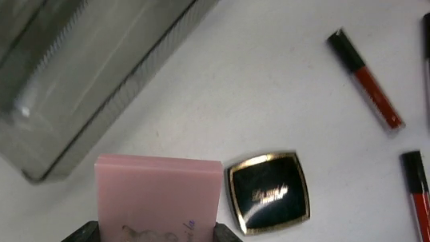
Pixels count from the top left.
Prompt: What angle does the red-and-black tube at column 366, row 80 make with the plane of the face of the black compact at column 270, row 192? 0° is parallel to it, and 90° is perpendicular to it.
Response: 2°.

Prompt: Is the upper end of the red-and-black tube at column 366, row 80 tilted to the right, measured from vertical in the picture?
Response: No.

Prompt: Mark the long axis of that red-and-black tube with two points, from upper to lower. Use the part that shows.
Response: column 333, row 33 and column 398, row 129

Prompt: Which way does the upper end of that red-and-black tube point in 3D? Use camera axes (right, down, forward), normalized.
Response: [-0.61, -0.80, -0.01]

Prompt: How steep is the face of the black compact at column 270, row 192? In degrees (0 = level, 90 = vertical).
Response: 1°.

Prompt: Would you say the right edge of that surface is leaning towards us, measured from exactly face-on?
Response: No.

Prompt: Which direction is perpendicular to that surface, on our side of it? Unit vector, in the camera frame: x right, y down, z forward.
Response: [0.12, -0.14, -0.98]

